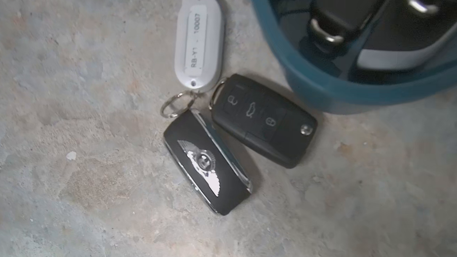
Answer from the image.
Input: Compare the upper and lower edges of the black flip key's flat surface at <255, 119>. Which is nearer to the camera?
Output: The lower edge.
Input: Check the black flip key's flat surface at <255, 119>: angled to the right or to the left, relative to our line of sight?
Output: Left.
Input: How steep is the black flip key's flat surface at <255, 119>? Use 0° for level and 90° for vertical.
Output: 3 deg.
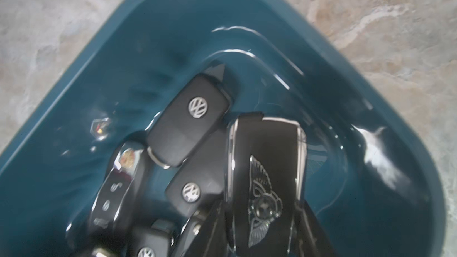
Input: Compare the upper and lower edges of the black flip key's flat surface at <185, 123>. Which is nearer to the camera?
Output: The upper edge.
